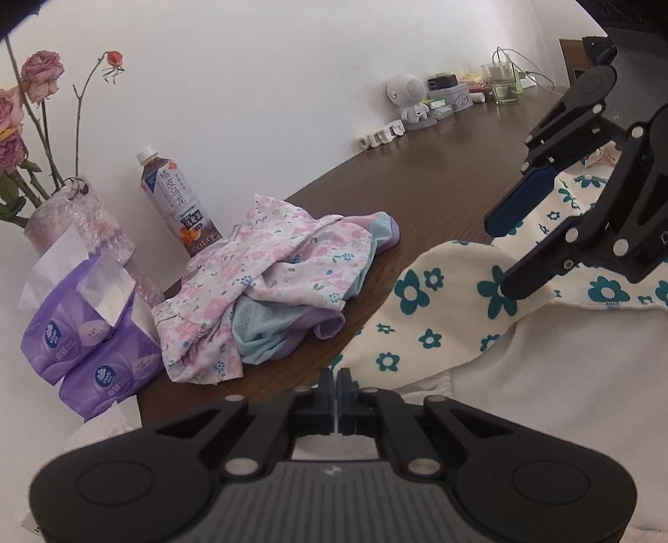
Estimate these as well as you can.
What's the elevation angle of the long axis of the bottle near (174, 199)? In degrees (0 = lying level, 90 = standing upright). 87 degrees
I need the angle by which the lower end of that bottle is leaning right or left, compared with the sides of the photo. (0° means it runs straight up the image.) right by 32 degrees
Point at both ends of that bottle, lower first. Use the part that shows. (206, 249) and (143, 149)
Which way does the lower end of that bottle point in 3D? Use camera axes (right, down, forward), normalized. x=0.41, y=0.78, z=0.47
